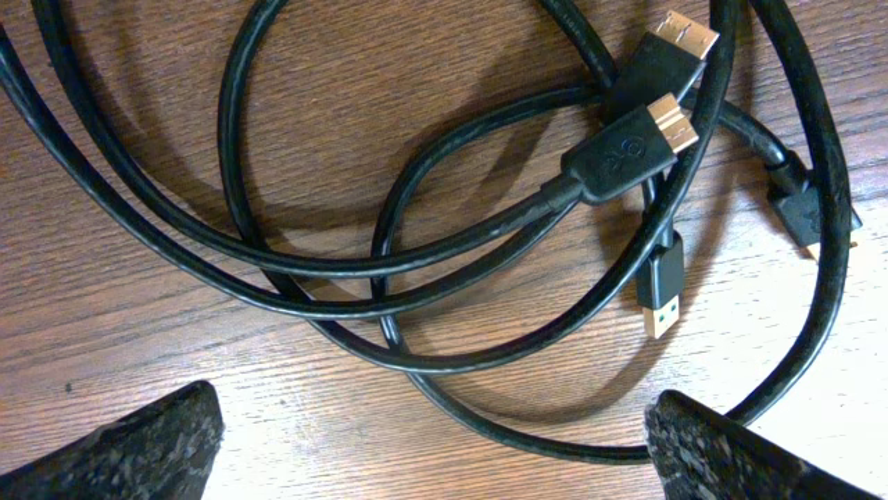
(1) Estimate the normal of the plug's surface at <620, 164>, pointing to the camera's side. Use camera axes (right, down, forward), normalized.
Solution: (-0.27, 0.11, -0.96)
